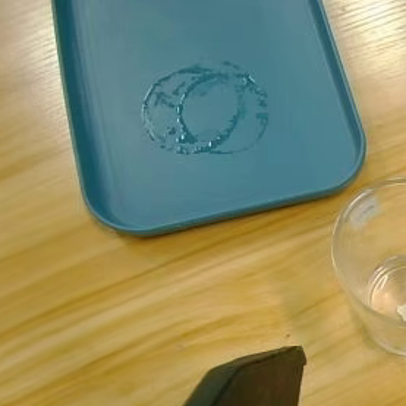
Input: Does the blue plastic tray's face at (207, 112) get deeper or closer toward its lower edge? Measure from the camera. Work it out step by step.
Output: Normal (right, down, forward): (-0.36, -0.48, -0.80)
Result: Closer
